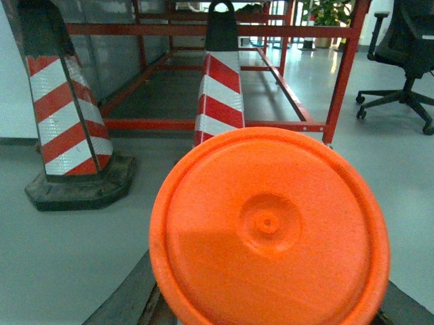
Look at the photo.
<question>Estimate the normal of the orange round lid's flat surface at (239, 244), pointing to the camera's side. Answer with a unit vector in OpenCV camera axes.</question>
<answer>[-0.02, -0.09, -1.00]</answer>
